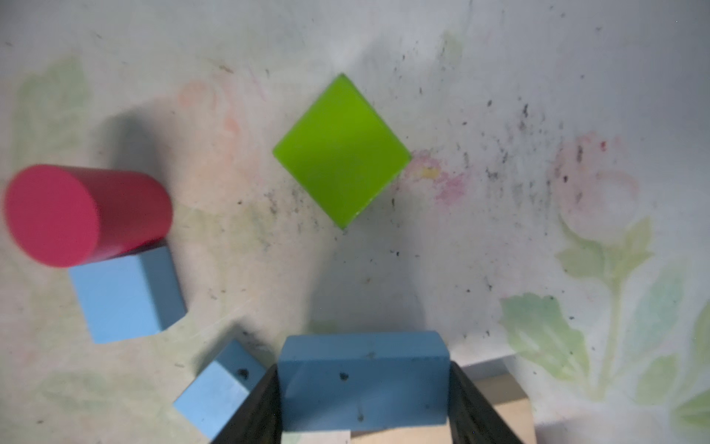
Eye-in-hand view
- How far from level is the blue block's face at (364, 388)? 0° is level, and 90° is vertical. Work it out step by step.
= Normal (right, down, forward): (0.01, 0.05, -1.00)
Up: (-0.02, 0.12, -0.99)
Result: 4 degrees
